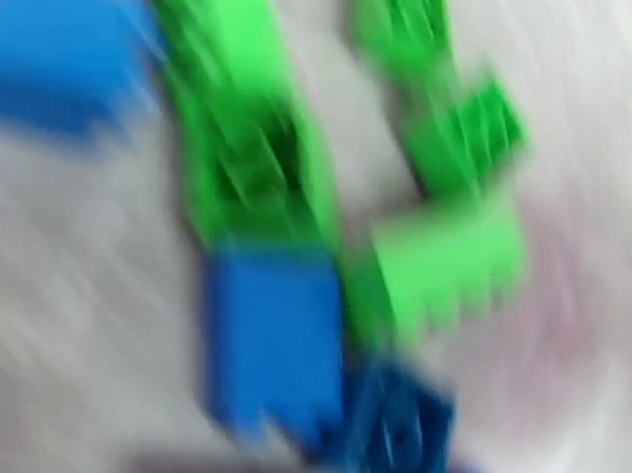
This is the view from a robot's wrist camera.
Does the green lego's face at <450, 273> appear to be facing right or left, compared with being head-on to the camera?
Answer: Right
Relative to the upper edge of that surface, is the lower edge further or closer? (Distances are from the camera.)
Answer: Closer
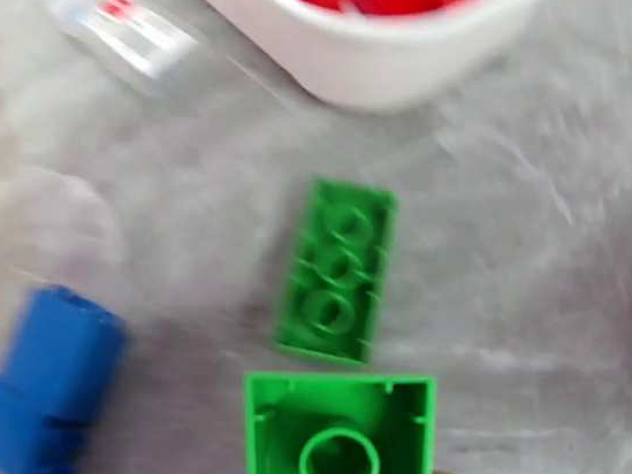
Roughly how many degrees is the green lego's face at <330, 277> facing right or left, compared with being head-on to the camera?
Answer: Left by 1°
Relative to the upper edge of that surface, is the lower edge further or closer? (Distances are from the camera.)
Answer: Closer
